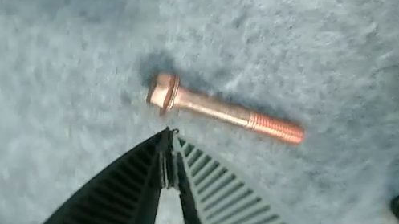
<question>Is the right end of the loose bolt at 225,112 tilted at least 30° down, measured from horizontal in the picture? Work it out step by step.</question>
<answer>Ends: right 303,137; left 150,87
Result: no</answer>
